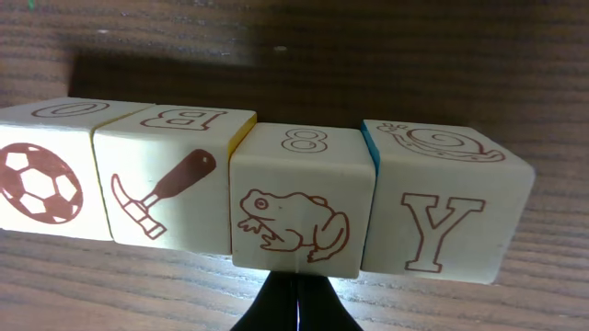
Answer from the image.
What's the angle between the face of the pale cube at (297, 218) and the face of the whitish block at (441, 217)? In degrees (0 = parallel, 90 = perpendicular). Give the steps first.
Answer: Normal (right, down, forward): x=-0.09, y=0.39, z=-0.92
Other normal: x=-0.09, y=0.38, z=-0.92
Result: 0 degrees.
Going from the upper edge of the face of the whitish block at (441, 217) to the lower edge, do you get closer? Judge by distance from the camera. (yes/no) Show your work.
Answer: Normal (right, down, forward): x=-0.09, y=0.38, z=-0.92
Result: No.
